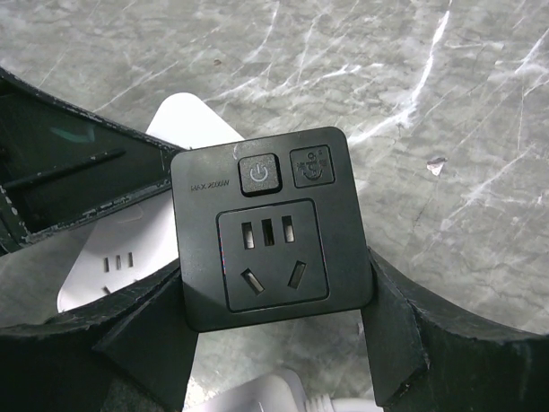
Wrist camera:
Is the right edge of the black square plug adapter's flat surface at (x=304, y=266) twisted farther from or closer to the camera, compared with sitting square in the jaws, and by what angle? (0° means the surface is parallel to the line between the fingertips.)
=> farther by 1°
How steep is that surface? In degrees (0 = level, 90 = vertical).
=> 15°
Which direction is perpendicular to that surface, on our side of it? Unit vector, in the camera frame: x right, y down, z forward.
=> (-0.05, -0.16, -0.99)
